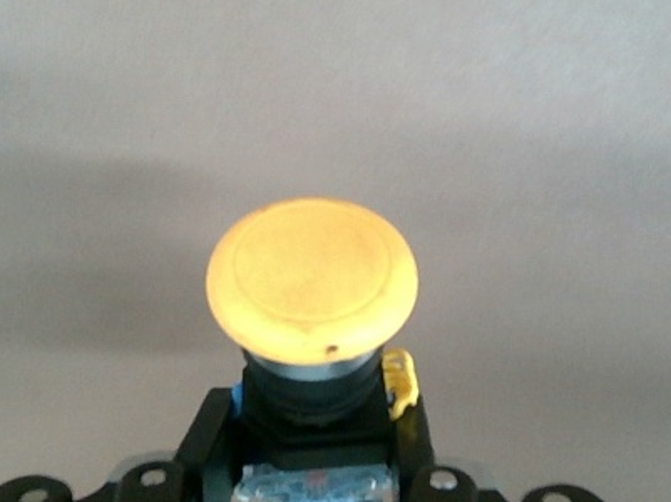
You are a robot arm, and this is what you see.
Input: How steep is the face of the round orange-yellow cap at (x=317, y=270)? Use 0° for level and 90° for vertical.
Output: 52 deg
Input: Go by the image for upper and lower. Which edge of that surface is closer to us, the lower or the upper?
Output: the lower edge
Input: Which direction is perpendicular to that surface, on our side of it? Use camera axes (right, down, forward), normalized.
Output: (0.01, -0.59, -0.81)
